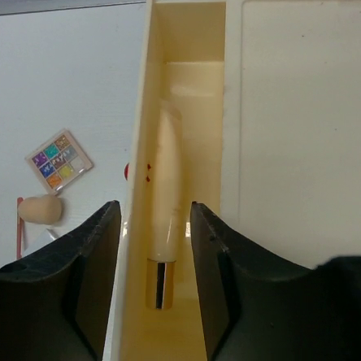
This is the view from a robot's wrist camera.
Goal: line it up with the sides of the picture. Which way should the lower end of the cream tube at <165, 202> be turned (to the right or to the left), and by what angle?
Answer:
Turn it right by 3°
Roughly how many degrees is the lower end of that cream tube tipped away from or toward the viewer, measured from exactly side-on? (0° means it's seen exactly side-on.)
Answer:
Toward by 1°
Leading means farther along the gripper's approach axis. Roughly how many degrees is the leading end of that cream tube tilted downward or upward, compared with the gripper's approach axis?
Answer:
Up by 33°
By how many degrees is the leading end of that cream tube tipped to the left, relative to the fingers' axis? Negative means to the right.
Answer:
-4
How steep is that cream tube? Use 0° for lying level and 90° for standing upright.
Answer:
8°
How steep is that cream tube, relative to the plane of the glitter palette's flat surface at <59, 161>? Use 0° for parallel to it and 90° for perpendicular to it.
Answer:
8°
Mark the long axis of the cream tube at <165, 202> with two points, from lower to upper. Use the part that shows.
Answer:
<160, 308> and <171, 102>
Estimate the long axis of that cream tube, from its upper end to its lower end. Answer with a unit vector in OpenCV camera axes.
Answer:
(-0.05, 0.99, -0.09)
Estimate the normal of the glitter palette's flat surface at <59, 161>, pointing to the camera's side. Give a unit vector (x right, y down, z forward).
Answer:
(-0.03, -0.23, -0.97)
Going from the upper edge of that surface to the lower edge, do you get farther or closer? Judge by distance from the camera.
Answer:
Closer
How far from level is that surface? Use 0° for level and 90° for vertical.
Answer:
0°
